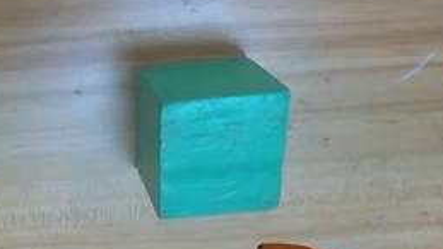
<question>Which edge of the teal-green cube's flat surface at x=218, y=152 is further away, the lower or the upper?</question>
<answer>lower</answer>
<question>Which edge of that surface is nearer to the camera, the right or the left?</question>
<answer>left</answer>
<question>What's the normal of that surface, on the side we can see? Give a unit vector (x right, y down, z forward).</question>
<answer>x=0.29, y=0.34, z=-0.89</answer>
